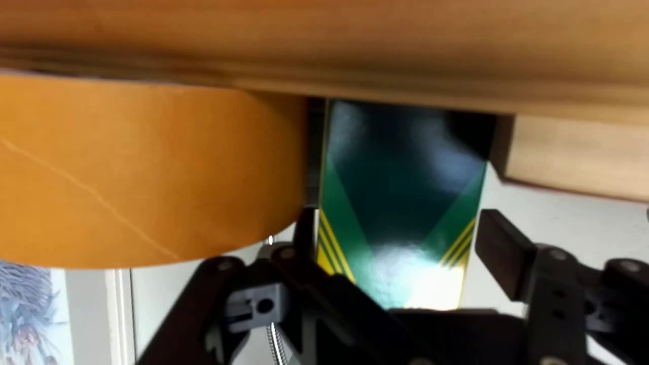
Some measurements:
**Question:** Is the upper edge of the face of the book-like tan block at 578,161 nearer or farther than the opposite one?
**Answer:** nearer

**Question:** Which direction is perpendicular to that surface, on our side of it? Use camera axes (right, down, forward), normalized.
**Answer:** [-0.33, 0.34, -0.88]

